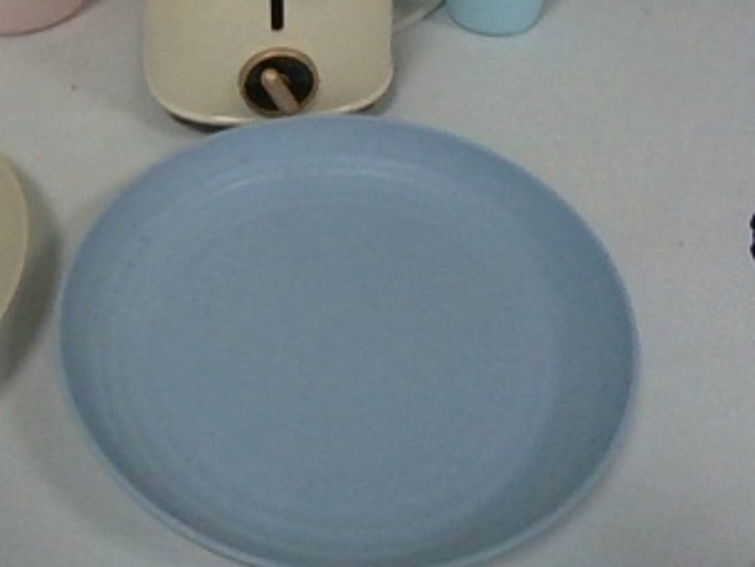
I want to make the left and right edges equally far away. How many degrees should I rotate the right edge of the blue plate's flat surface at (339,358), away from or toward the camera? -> turn it toward the camera by 3°
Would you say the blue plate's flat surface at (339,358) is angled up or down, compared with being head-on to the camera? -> up
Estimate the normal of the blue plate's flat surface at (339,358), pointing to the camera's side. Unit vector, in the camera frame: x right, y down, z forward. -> (0.07, -0.68, -0.73)
